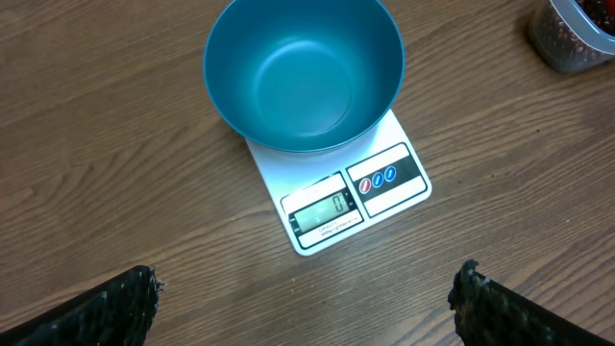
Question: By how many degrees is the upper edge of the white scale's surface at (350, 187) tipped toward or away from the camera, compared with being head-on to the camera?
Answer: 5° away

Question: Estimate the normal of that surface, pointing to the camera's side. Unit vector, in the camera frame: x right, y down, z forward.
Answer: [0.02, -0.14, -0.99]

